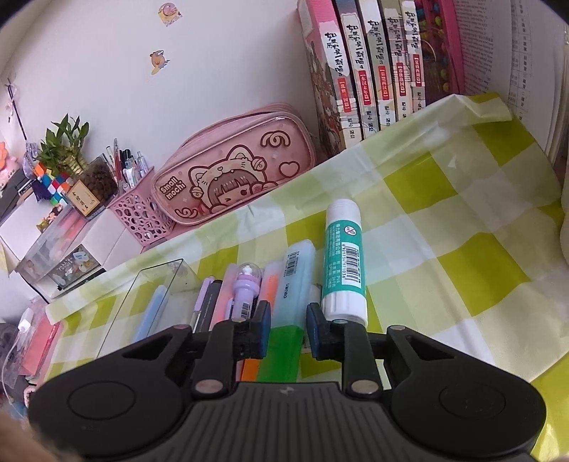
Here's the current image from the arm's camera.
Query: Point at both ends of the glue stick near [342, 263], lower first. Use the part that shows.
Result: [343, 326] and [339, 199]
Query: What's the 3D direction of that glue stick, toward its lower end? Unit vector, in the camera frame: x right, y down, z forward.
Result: [-0.12, 0.66, -0.74]
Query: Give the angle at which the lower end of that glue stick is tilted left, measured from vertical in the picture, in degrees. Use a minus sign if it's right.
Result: -2
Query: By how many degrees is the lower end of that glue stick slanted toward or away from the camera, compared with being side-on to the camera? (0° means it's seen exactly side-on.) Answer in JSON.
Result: {"direction": "toward", "degrees": 45}
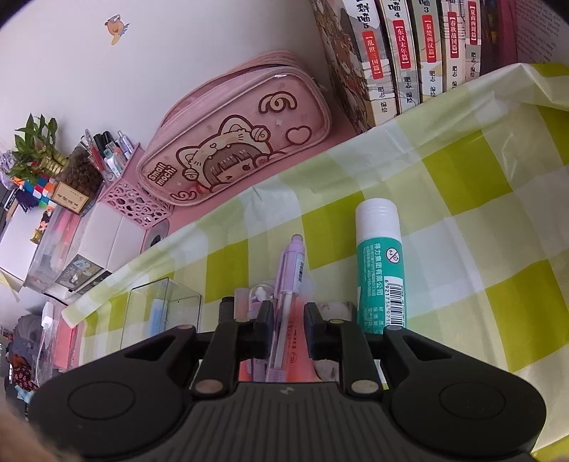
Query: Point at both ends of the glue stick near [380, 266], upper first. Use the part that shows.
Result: [374, 198] and [381, 334]
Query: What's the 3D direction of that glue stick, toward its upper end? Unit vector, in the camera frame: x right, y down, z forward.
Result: [0.10, -0.86, 0.51]
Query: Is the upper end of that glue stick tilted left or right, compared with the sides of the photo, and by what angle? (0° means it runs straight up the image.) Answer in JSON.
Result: {"direction": "left", "degrees": 3}
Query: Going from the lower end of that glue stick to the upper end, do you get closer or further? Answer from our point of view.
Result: further
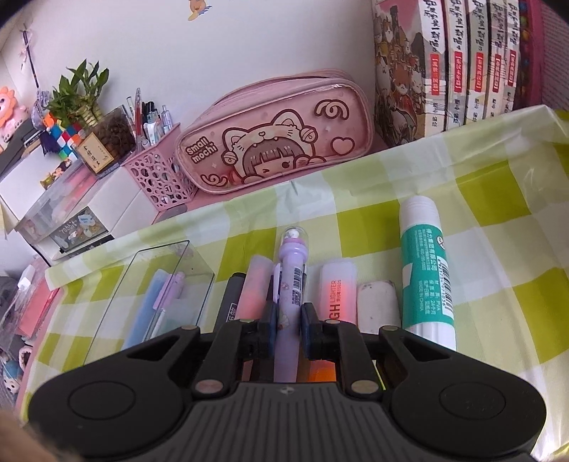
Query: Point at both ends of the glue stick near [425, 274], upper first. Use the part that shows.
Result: [415, 196] and [427, 353]
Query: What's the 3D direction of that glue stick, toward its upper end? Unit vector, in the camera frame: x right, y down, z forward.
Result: [0.25, -0.72, 0.65]
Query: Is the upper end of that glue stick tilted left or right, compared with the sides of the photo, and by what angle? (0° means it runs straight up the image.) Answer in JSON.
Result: {"direction": "left", "degrees": 4}
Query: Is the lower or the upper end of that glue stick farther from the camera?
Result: the upper end
